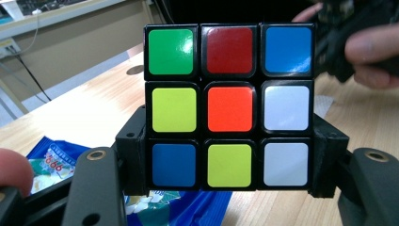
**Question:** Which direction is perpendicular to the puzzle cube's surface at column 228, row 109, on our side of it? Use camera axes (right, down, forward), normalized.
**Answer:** (-0.05, 0.06, -1.00)

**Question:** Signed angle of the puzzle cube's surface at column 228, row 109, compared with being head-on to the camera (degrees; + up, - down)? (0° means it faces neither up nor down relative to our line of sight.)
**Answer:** -3

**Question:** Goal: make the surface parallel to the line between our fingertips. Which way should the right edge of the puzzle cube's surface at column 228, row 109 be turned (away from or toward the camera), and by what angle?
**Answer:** Turn it 3° away from the camera

